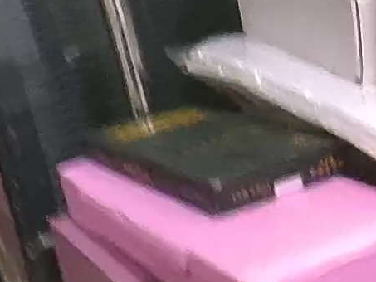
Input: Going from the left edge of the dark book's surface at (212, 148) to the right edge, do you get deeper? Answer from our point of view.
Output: no
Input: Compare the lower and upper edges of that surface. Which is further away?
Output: the upper edge
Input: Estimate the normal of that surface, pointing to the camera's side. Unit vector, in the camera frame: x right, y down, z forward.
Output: x=-0.21, y=-0.95, z=-0.25
